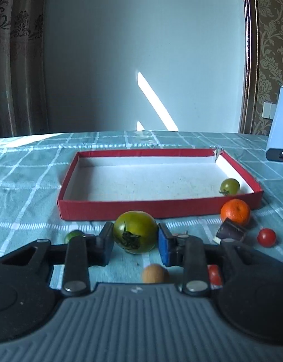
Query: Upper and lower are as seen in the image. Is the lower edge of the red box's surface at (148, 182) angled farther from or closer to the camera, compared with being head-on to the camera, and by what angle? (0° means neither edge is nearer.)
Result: closer by 59°
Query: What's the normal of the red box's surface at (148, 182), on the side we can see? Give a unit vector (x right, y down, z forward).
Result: (0.04, -0.86, -0.50)
